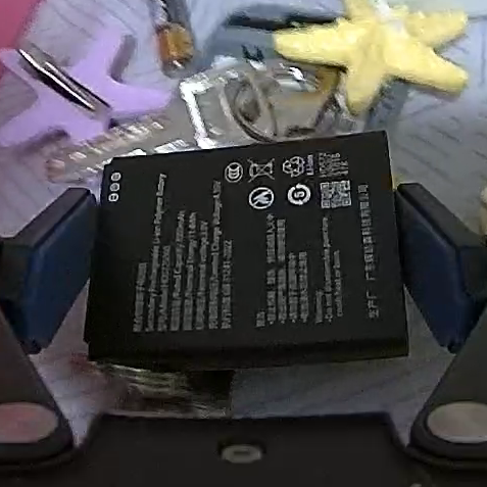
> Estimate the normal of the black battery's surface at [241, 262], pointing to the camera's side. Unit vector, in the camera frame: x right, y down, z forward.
[-0.17, -0.43, -0.89]
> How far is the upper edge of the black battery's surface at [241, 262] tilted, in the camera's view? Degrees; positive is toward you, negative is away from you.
-24
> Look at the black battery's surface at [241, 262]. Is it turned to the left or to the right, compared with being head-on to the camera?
Left
